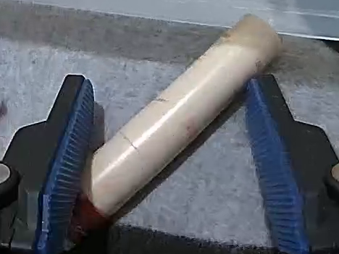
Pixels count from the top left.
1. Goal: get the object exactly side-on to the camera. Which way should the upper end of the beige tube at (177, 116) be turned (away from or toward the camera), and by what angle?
turn it 13° toward the camera
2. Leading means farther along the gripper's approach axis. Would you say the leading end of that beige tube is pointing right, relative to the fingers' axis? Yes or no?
yes
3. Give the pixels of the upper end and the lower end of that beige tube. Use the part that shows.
(265, 22) and (86, 205)
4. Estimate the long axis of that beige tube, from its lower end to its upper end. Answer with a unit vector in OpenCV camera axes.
x=0.68, y=-0.71, z=0.18
